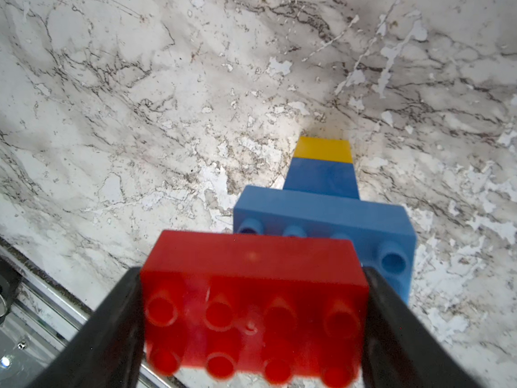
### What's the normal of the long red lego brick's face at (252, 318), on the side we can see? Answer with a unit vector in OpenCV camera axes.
(-0.01, 0.32, -0.95)

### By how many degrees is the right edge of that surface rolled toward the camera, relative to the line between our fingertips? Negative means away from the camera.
3

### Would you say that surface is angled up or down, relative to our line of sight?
Down.

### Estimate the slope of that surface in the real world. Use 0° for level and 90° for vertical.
14°.

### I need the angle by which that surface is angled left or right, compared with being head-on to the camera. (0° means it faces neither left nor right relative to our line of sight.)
Left by 3°.

